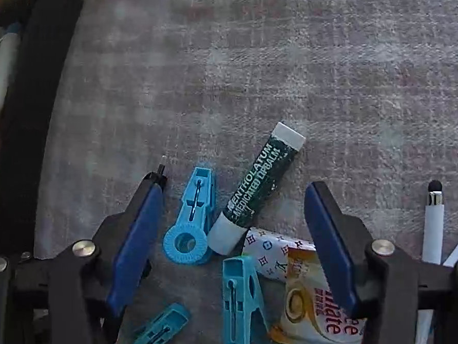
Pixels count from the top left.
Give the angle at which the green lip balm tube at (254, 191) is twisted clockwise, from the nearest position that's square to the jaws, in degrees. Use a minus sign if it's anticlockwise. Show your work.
Ends: upper (292, 129); lower (213, 252)
Axis, lower to upper (right, down, forward): [0.53, -0.84, -0.13]
Fingers: [0.01, -0.46, 0.89]
Result: 33
